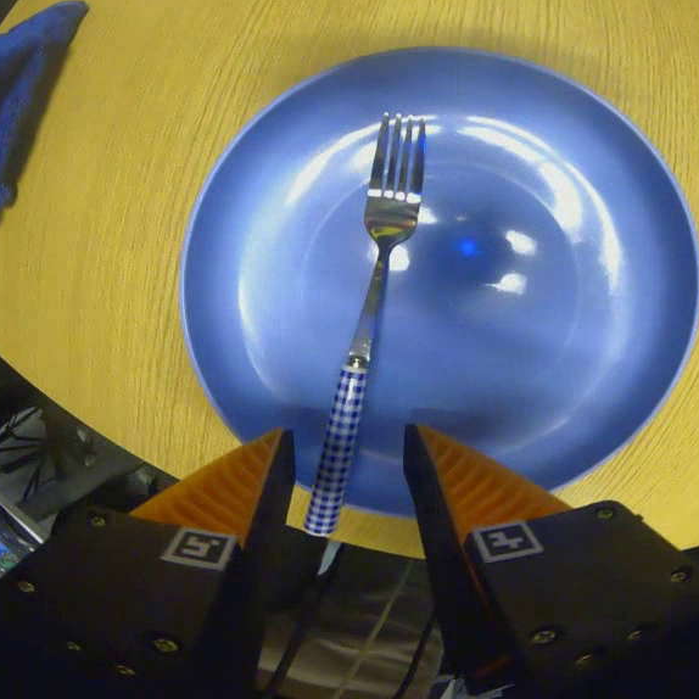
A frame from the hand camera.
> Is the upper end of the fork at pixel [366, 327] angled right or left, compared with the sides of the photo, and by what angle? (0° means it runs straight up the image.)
right by 13 degrees
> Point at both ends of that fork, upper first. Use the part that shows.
[411, 116] and [315, 535]
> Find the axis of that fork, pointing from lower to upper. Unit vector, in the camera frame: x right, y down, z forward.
x=0.20, y=-0.98, z=-0.05
